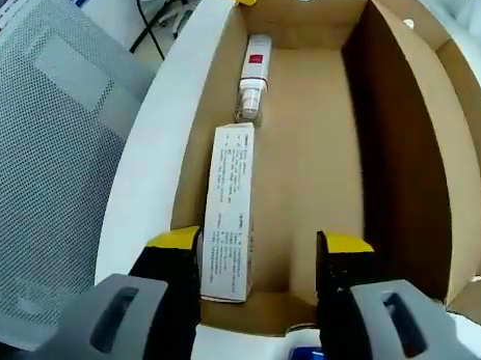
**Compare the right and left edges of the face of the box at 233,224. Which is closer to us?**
The right edge

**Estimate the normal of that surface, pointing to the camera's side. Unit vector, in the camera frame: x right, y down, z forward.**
(-0.13, -0.28, -0.95)

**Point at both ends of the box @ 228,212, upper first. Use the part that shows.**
235,122 and 225,302

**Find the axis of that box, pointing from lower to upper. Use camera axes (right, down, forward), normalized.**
(0.05, -0.96, 0.27)

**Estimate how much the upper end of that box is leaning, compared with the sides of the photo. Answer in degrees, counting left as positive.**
-3

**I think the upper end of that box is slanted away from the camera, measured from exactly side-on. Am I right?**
Yes

